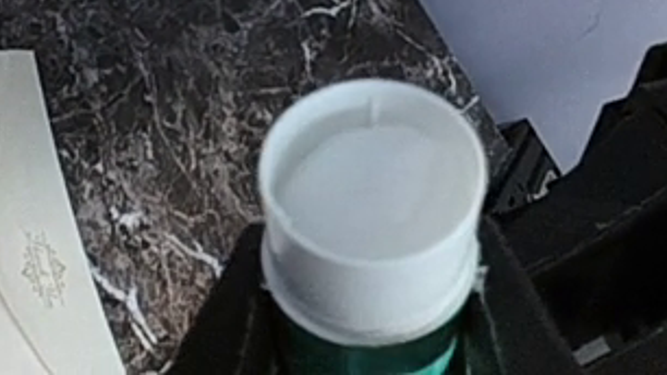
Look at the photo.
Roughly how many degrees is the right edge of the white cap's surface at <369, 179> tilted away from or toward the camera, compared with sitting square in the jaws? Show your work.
Normal (right, down, forward): (0.01, -0.32, -0.95)
Line between the fingertips: (1.00, -0.01, -0.05)
Result: away from the camera by 3°
